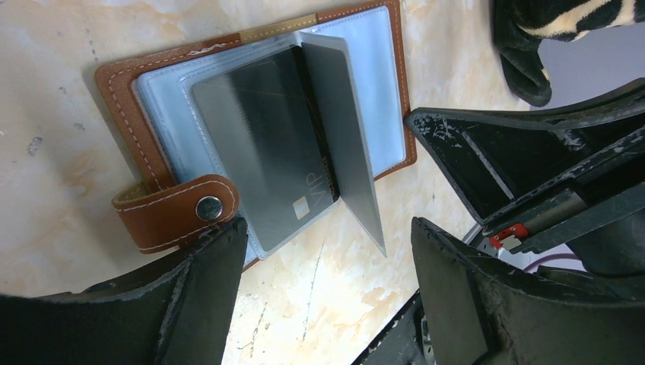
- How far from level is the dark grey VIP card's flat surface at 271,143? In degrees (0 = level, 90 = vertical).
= 1 degree
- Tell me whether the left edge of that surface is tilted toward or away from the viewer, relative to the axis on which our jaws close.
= toward
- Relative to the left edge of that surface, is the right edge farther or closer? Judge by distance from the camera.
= farther
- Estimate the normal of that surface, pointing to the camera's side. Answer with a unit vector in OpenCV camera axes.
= [0.69, 0.18, -0.70]
